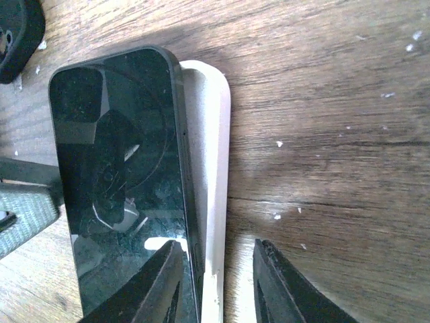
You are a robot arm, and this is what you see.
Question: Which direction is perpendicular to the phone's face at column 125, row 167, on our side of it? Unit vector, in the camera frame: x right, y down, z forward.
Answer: [-0.43, 0.13, -0.89]

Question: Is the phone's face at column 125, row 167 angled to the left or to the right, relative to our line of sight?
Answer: Left.

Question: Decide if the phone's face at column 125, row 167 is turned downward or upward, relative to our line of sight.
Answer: Down.

